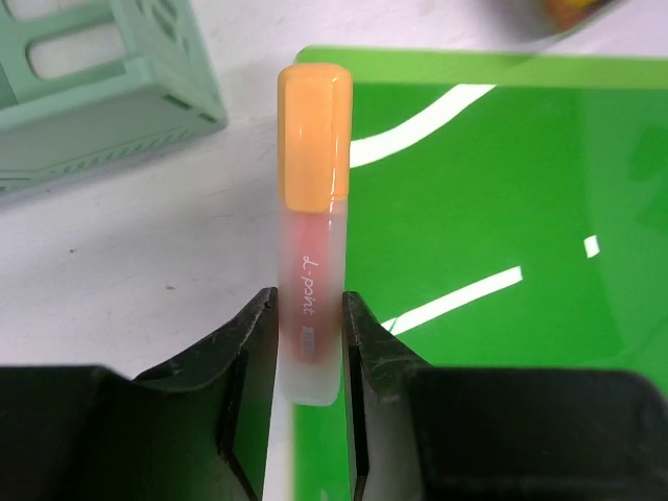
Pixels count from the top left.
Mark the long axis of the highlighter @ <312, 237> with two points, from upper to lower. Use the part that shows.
<316, 64> and <309, 405>

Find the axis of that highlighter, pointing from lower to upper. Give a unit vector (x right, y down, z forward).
x=0.03, y=-0.97, z=-0.24

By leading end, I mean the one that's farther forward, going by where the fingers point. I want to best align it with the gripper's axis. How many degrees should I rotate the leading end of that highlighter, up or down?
Turn it down by 54 deg

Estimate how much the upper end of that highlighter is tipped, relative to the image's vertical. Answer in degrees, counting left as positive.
-1

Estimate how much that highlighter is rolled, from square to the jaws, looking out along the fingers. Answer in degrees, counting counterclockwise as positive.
-2

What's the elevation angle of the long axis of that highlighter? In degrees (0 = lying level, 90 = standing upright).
4 deg

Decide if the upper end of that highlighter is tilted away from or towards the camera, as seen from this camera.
Towards

